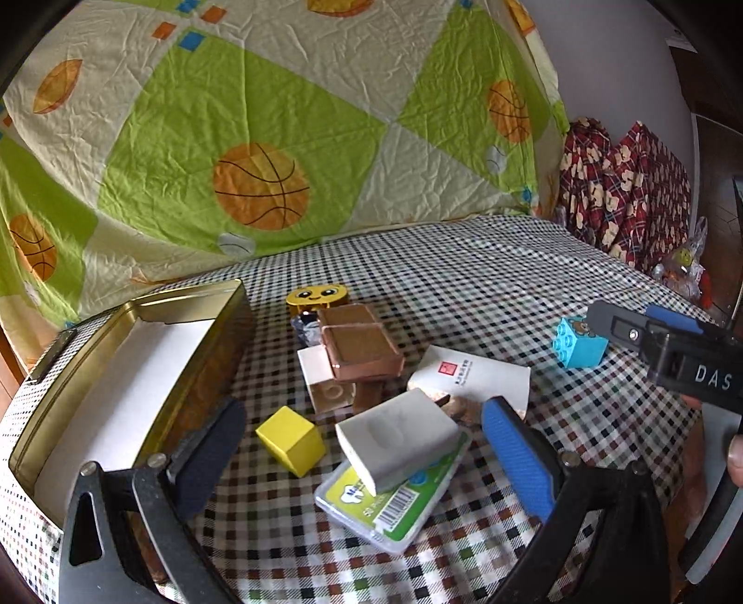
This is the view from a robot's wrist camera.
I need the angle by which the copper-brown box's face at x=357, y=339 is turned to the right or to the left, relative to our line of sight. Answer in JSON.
{"direction": "right", "degrees": 2}

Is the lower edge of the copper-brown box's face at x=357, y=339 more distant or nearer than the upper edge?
Nearer

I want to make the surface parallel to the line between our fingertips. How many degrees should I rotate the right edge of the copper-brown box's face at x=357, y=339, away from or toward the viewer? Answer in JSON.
{"turn": "toward", "degrees": 1}

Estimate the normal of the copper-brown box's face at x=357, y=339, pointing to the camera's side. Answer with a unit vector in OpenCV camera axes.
[0.05, -0.89, -0.46]

